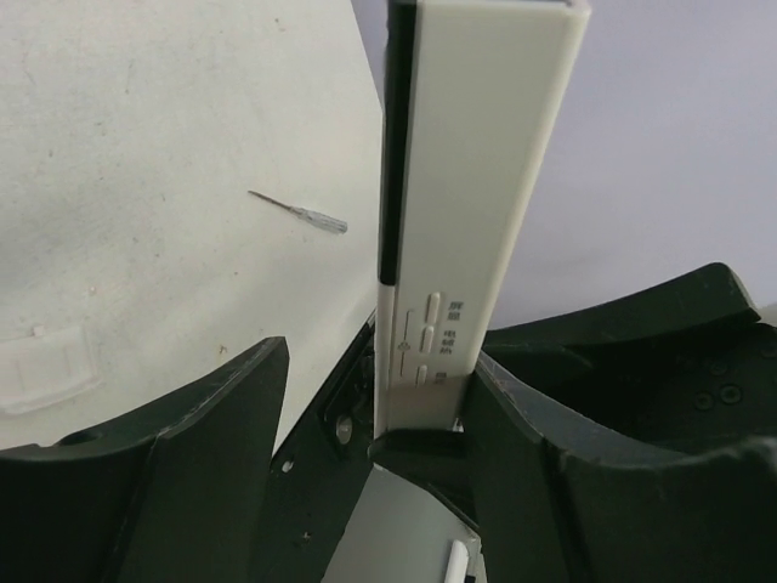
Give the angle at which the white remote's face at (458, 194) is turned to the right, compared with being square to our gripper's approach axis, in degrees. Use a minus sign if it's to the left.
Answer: -1
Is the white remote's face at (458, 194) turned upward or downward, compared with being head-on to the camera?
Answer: Downward.
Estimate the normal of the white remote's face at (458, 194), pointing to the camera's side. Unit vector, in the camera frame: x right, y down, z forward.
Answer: x=-0.03, y=0.76, z=-0.65
